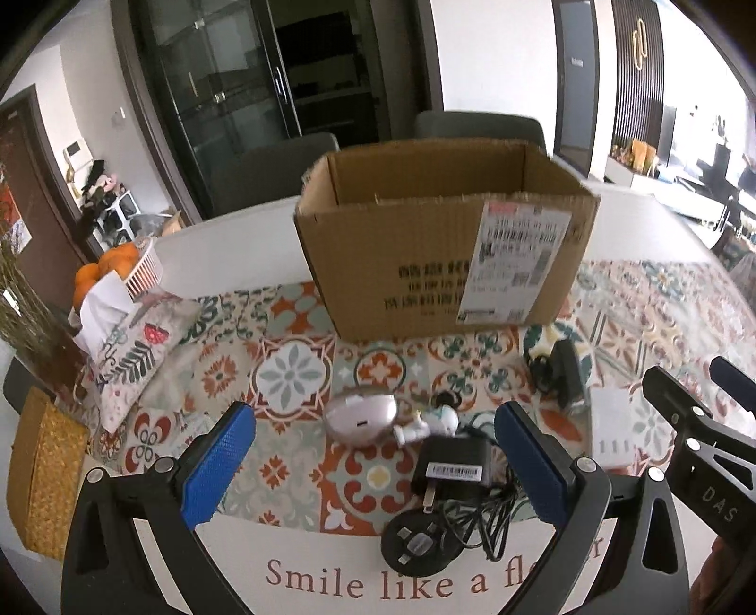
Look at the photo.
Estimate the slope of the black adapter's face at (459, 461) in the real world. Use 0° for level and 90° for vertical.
22 degrees
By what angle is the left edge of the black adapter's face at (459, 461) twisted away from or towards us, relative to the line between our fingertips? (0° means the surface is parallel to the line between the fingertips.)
6 degrees away from us
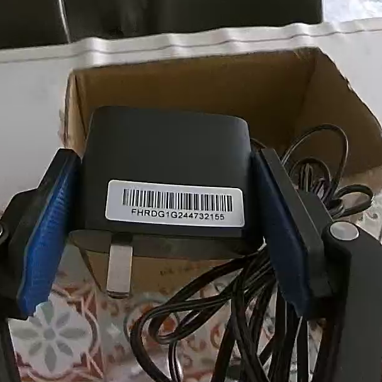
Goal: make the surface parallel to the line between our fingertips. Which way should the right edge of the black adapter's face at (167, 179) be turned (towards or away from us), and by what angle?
turn it 3 degrees towards us
